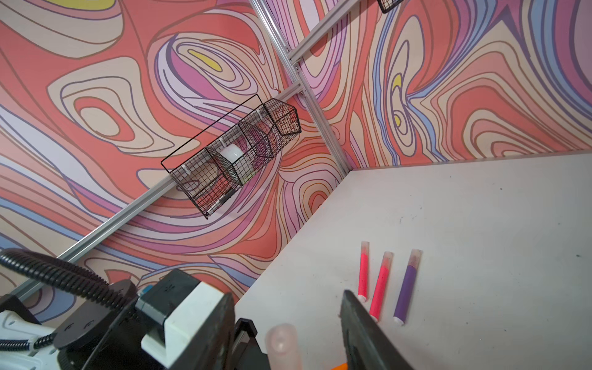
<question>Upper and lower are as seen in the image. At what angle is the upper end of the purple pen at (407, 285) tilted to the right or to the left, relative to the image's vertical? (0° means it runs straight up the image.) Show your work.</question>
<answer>Ends: upper (416, 249); lower (398, 324)
Result: To the right by 14°</answer>
